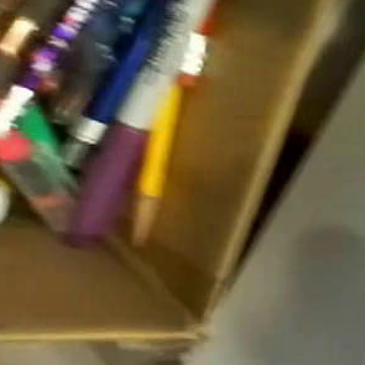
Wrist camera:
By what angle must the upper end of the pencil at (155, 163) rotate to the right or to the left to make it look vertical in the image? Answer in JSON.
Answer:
{"turn": "left", "degrees": 13}
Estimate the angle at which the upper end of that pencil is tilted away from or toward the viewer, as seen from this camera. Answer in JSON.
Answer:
{"direction": "toward", "degrees": 7}
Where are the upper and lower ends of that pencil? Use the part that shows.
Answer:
(174, 83) and (136, 246)
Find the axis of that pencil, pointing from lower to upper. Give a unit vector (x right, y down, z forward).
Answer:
x=0.19, y=-0.97, z=-0.13
